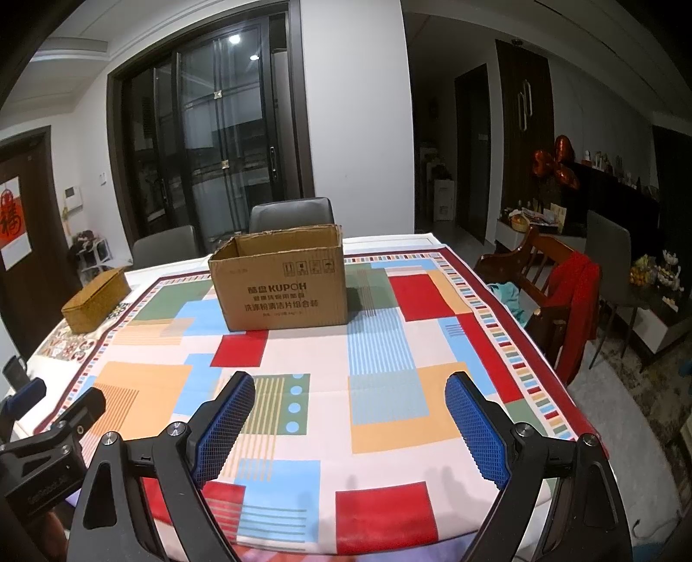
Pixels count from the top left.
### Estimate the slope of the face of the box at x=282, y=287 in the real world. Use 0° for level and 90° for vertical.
90°

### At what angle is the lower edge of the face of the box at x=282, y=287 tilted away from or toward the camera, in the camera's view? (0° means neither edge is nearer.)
Away by 29°

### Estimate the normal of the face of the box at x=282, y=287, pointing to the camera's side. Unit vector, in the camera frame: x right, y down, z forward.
[0.02, 0.46, -0.89]

